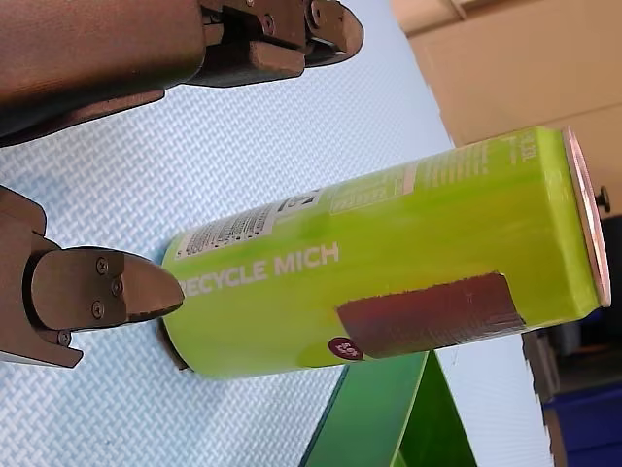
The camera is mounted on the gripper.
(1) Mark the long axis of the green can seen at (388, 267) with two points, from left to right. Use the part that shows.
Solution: (164, 319) and (599, 215)
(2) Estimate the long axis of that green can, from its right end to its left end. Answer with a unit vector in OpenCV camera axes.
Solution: x=-0.85, y=0.24, z=0.46
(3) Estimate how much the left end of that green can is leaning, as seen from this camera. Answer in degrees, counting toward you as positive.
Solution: -25
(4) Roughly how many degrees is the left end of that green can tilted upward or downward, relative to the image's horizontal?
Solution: 13 degrees downward
